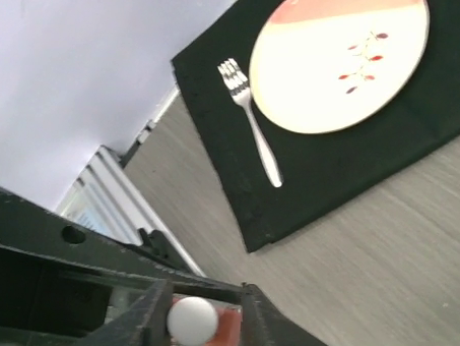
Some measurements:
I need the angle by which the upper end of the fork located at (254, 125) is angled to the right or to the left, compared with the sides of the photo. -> 22° left
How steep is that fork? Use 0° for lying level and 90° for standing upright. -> 1°
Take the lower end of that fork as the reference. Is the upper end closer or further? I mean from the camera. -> Further
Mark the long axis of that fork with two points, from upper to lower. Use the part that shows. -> (227, 59) and (278, 187)
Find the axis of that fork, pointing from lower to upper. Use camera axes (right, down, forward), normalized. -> (-0.30, -0.83, 0.48)
